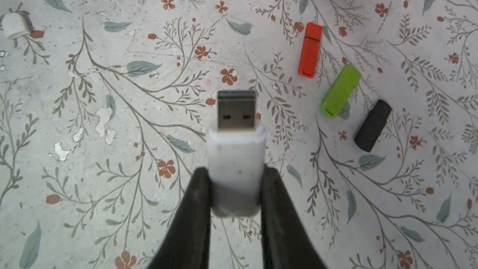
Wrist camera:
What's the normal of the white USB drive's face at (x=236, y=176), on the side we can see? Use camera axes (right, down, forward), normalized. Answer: [0.02, 0.59, -0.81]
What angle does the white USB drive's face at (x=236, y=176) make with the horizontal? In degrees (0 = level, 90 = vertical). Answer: 30°.
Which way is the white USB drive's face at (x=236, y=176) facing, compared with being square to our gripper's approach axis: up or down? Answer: Up.
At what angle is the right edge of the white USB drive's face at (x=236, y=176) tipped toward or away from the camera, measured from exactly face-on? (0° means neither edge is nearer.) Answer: 1° away.
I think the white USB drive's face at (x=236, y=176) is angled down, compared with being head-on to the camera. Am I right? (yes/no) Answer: Yes.
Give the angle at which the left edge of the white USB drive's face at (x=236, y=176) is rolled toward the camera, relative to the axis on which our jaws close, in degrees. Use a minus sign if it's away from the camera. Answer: 1
